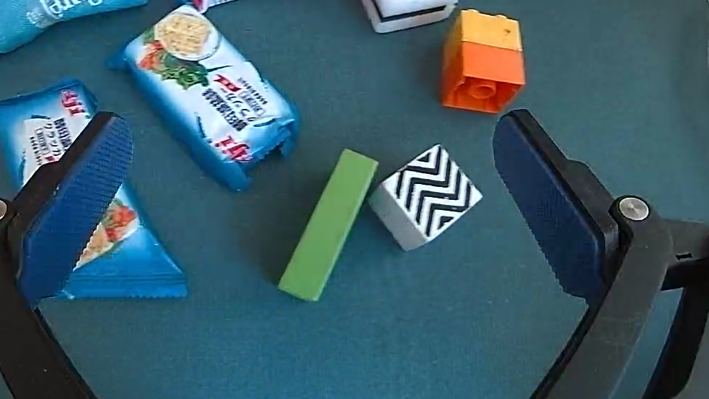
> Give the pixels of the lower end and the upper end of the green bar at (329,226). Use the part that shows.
(296,297) and (361,154)
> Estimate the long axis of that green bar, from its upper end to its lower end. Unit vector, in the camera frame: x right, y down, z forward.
[-0.35, 0.89, -0.29]
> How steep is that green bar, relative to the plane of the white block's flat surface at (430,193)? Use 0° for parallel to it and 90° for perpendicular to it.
0 degrees.
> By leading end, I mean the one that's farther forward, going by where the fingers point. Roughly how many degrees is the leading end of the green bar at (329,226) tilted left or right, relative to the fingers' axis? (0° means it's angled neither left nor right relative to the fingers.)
Right by 27 degrees.
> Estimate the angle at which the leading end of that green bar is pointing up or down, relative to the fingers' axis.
Up by 31 degrees.
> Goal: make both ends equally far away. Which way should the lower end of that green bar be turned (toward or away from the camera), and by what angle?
Turn it away from the camera by 13 degrees.
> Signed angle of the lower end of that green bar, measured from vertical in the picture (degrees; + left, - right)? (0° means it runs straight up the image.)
24
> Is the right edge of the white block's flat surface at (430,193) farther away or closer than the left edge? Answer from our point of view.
Farther away.
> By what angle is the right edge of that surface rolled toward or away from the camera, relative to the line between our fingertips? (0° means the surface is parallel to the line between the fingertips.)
Away by 5 degrees.
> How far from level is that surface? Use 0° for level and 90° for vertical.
1 degree.
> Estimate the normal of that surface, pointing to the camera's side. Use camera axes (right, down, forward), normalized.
[0.18, -0.23, -0.96]
